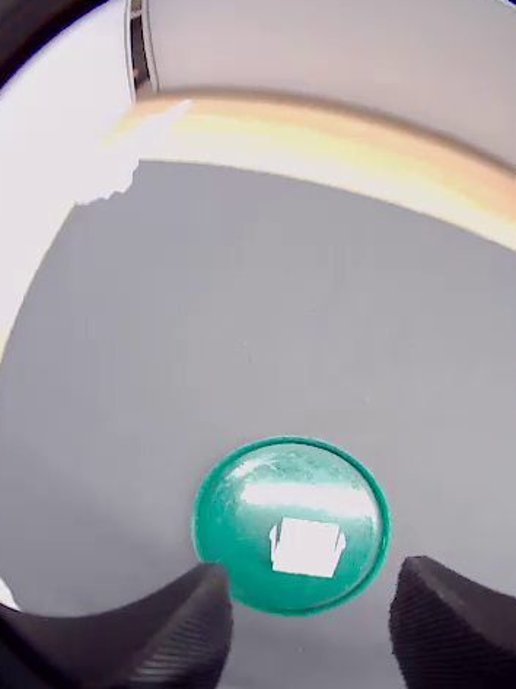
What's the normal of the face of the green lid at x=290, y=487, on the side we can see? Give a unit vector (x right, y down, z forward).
x=-0.10, y=-0.34, z=-0.93

